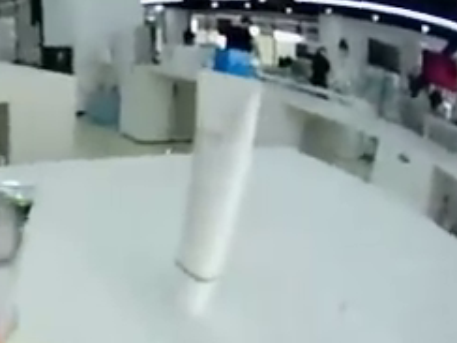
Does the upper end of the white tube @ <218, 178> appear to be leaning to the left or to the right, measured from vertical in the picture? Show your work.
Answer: Ends: upper <226, 73>; lower <195, 280>
Result: To the right.
